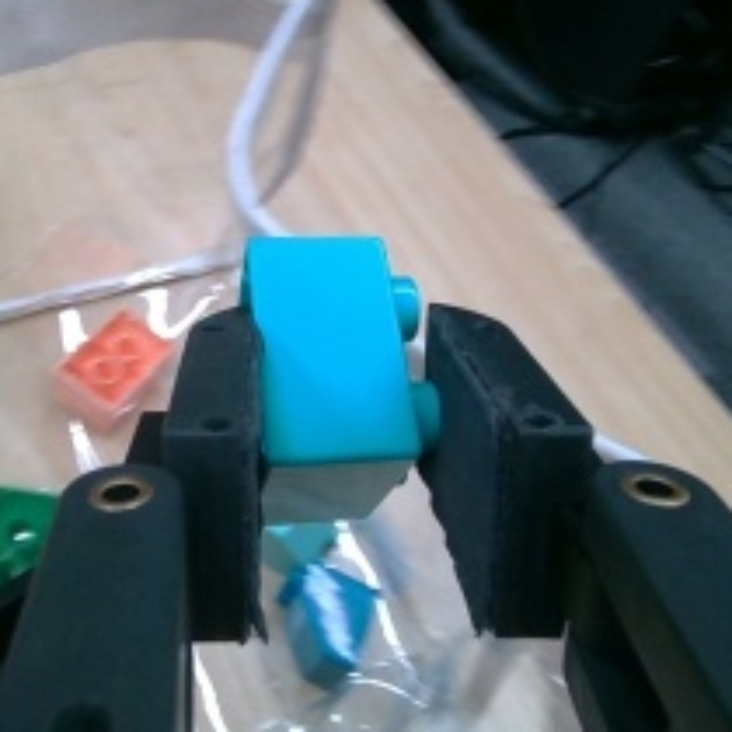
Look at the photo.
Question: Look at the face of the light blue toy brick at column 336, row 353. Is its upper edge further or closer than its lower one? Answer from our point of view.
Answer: Further

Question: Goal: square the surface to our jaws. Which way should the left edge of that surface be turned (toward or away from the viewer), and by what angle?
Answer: Turn it 3 deg away from the viewer

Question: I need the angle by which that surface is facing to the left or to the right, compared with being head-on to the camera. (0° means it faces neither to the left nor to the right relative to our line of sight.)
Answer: 8 deg right

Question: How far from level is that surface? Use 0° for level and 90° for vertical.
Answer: 10 deg

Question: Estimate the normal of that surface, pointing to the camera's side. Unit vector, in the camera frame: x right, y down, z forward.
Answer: x=0.16, y=-0.46, z=-0.88

